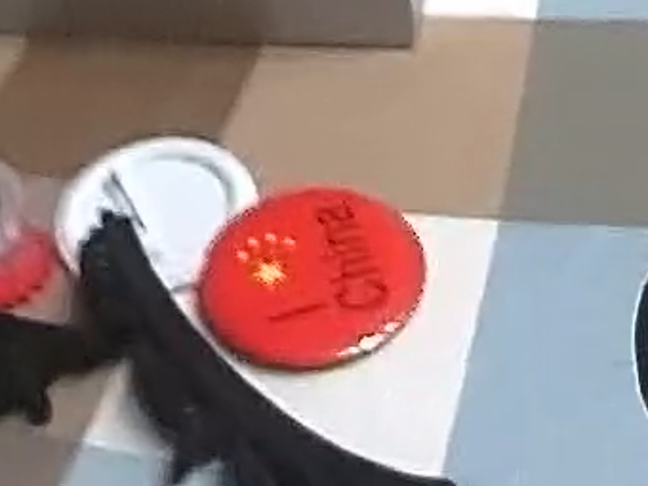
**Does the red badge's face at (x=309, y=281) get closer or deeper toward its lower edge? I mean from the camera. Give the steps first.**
Normal (right, down, forward): x=-0.06, y=-0.62, z=-0.78
Result: closer

